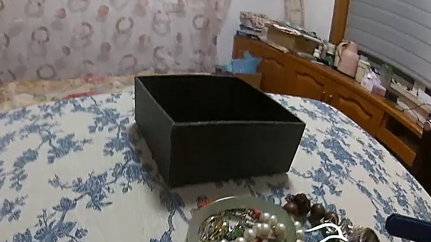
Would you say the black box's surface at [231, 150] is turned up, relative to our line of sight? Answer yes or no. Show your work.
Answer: Normal (right, down, forward): [0.44, 0.46, -0.77]
Result: No.
